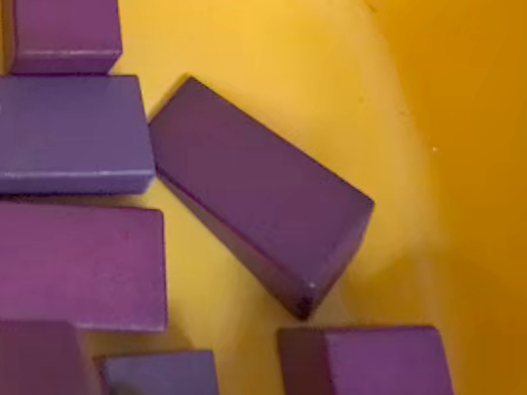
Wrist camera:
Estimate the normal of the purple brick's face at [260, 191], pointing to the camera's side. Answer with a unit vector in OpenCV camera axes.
[0.11, -0.39, -0.91]

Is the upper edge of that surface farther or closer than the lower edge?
Farther.

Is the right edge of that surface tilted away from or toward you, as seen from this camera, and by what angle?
7 degrees away.

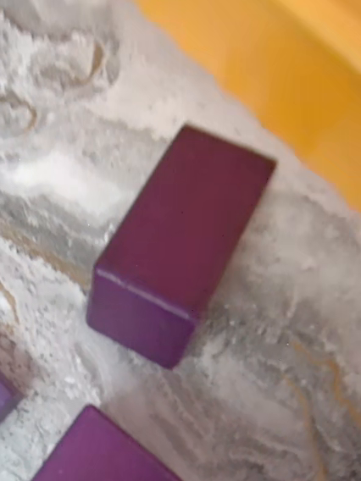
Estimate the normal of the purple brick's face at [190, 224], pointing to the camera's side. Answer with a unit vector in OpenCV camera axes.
[0.22, -0.61, -0.76]

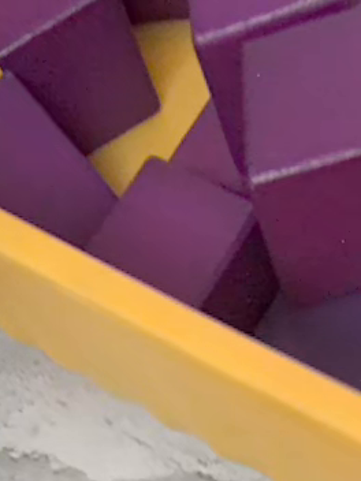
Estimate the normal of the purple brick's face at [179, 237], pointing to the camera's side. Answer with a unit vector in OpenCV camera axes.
[-0.29, -0.65, -0.70]

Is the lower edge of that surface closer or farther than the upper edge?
Closer.

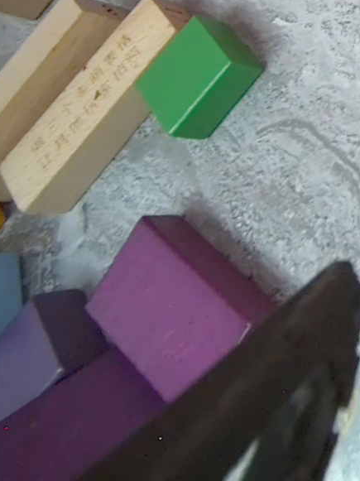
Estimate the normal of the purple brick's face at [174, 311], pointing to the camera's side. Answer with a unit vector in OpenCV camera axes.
[-0.76, -0.03, -0.65]

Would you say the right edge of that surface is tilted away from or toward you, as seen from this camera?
Toward.

